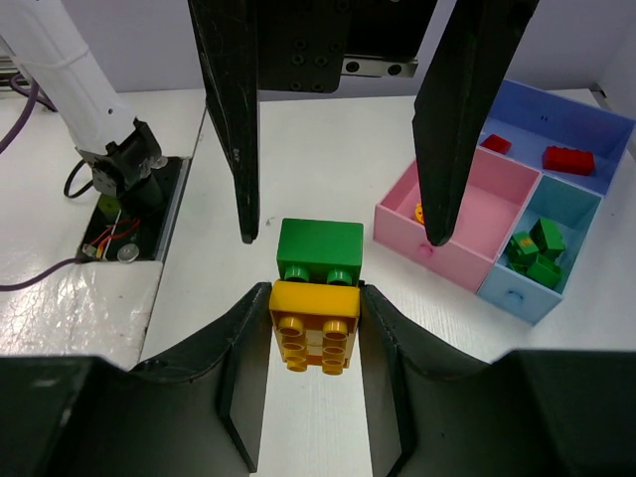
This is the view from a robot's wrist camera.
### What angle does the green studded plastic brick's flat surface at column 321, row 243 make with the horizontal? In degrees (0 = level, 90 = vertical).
3 deg.

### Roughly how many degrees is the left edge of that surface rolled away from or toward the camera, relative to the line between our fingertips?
0 deg.

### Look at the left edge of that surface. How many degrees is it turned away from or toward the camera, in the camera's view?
Away from the camera by 1 deg.

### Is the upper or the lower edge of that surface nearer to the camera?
The lower edge.

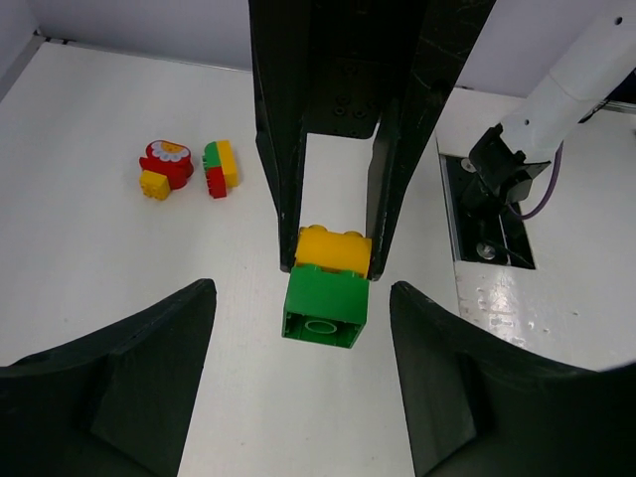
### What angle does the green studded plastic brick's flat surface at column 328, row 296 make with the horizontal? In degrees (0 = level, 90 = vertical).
2 deg.

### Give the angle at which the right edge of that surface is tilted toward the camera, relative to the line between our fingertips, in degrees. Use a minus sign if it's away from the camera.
-6

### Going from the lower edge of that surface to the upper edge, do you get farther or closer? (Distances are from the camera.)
Farther.

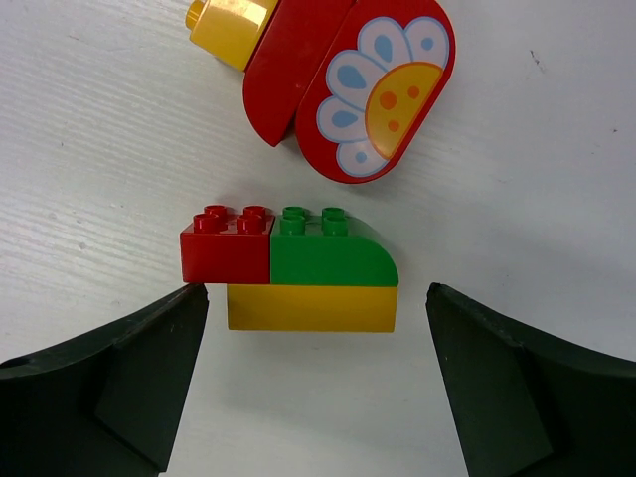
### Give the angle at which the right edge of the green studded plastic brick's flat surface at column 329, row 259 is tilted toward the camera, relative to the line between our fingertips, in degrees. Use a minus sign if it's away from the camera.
-2

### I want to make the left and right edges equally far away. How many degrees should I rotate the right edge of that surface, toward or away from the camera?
Turn it toward the camera by 3 deg.

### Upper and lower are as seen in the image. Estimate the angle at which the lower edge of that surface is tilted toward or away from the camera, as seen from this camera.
Away from the camera by 18 deg.

